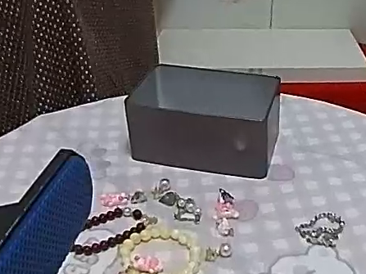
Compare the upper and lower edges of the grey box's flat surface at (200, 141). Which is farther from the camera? lower
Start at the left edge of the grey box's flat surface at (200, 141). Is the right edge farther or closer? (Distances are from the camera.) closer
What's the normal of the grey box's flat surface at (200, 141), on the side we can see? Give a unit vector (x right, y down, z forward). x=-0.30, y=0.52, z=-0.80
